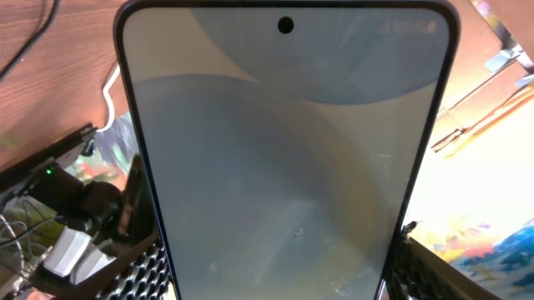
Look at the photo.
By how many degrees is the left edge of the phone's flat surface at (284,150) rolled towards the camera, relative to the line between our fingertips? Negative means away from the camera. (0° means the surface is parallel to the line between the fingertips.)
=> -2
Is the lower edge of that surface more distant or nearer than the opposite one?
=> More distant
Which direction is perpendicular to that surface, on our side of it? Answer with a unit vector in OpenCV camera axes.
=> x=-0.03, y=0.42, z=-0.91
